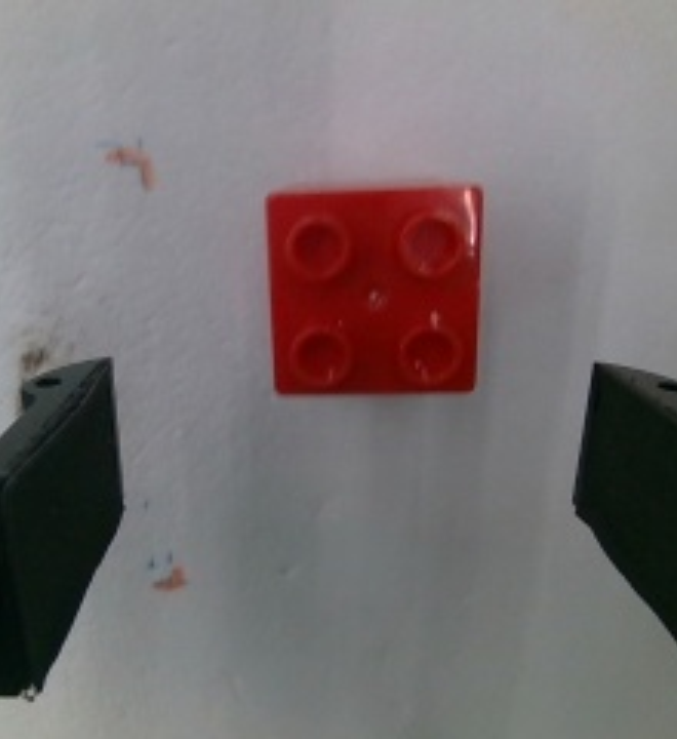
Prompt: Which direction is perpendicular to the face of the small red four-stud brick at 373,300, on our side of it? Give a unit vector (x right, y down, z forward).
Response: (0.01, 0.29, -0.96)

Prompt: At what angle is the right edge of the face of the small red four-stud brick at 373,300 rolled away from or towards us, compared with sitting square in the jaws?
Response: towards by 4°

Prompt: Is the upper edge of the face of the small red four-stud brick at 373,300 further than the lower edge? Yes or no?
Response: no

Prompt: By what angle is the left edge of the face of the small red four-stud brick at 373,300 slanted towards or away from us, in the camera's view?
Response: towards by 3°

